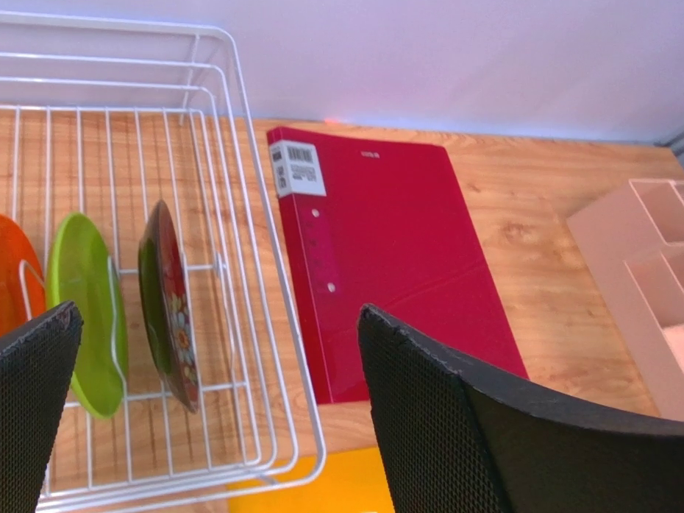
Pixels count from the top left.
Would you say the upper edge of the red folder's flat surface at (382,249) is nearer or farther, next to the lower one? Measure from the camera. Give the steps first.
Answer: Normal (right, down, forward): [0.45, -0.42, -0.78]
Result: Farther.
